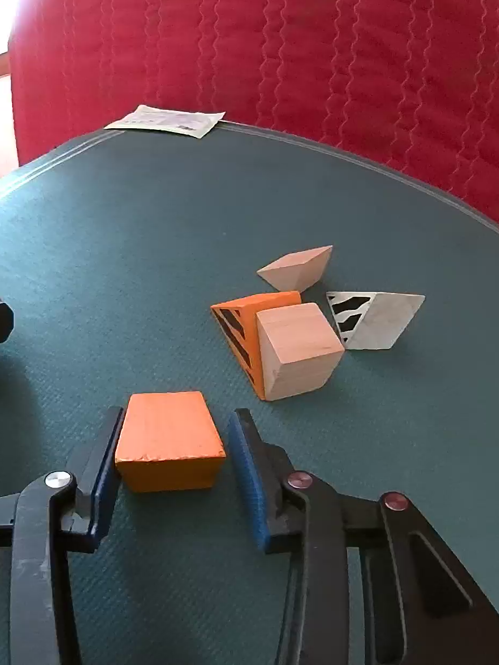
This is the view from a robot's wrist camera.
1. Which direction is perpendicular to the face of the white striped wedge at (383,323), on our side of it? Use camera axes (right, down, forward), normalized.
x=0.08, y=0.78, z=-0.63
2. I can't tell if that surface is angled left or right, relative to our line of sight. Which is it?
Right
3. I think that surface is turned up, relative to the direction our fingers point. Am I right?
Nope
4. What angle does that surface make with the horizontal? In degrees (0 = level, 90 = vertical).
89°
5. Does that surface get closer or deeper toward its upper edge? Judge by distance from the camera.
Closer
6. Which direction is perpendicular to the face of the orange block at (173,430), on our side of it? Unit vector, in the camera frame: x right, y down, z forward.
x=0.03, y=-0.96, z=-0.29
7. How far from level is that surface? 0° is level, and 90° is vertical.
33°
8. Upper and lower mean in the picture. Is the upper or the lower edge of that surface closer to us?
The lower edge
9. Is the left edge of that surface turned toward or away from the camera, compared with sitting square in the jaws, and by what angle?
Away from the camera by 2°
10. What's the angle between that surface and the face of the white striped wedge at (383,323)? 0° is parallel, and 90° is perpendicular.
56°
